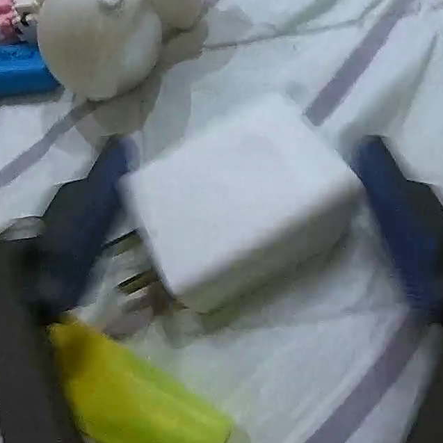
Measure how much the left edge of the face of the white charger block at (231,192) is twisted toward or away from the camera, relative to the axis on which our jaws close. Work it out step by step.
Normal (right, down, forward): [-0.22, -0.36, -0.91]
Line between the fingertips: [1.00, 0.01, -0.04]
Result: away from the camera by 11 deg

